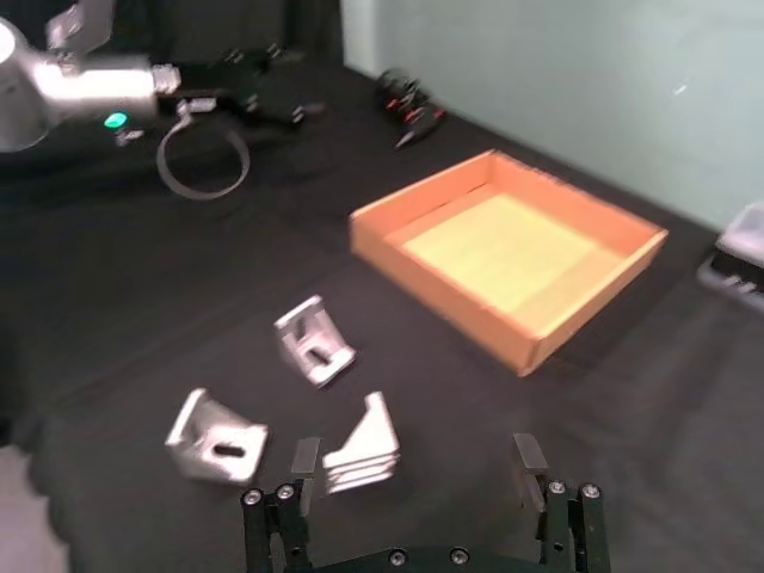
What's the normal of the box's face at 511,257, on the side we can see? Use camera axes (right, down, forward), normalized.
x=0.04, y=-0.73, z=-0.68
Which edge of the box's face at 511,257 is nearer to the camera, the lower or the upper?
The lower edge
